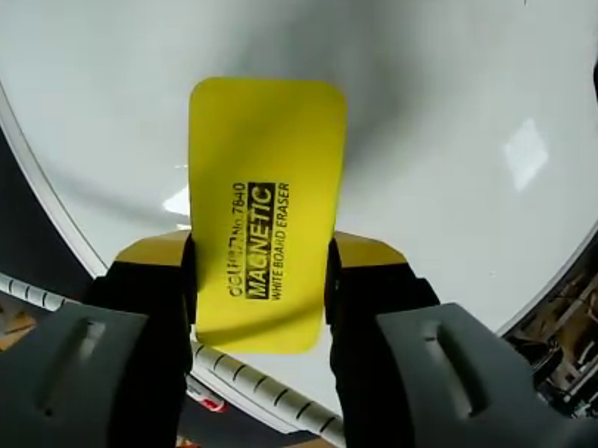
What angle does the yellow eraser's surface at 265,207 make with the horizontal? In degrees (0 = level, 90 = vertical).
4°
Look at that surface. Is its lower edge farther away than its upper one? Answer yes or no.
yes
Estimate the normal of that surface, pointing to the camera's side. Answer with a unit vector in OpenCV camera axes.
(0.10, 0.37, -0.92)
